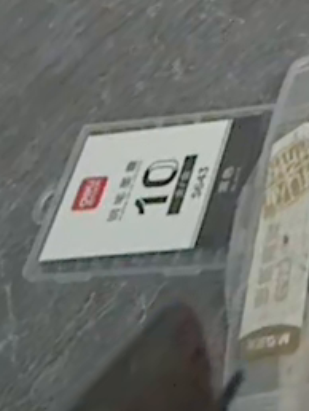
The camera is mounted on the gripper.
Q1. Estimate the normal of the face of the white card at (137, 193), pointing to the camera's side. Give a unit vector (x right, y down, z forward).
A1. [-0.55, -0.46, -0.69]

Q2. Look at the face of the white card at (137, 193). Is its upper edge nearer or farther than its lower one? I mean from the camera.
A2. Farther

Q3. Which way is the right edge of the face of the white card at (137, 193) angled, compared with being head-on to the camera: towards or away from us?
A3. Towards

